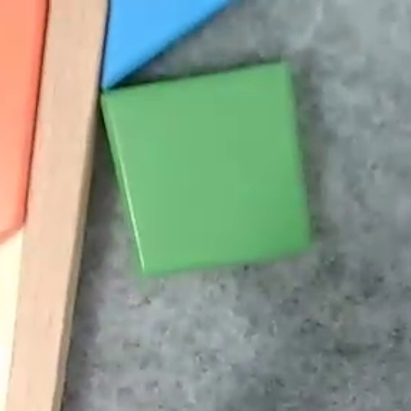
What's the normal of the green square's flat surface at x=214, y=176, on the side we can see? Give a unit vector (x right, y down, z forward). (-0.03, 0.16, -0.99)
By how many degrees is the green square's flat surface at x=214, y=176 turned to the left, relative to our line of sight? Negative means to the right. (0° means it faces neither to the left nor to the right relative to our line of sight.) 1
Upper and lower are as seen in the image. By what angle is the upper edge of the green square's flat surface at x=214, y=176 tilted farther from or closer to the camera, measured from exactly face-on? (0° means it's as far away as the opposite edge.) 7° closer to the camera
